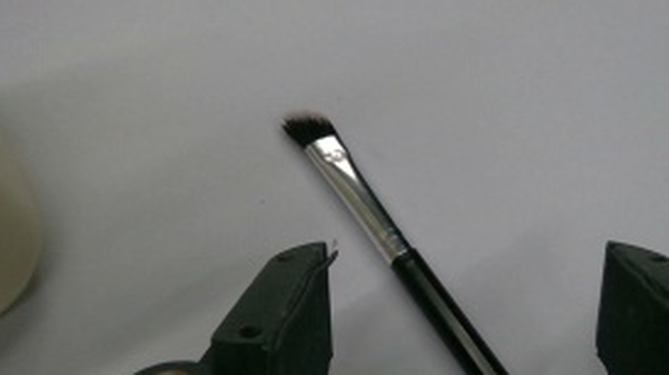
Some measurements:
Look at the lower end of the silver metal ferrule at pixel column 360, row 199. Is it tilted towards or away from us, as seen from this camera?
Towards
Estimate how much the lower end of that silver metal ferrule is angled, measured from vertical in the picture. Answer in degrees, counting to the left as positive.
-35
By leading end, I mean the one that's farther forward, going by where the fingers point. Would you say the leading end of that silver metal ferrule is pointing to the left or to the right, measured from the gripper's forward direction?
Left
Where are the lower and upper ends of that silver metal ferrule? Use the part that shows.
column 400, row 257 and column 318, row 139
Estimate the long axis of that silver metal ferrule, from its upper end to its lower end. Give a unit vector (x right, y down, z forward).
[0.47, 0.69, -0.55]
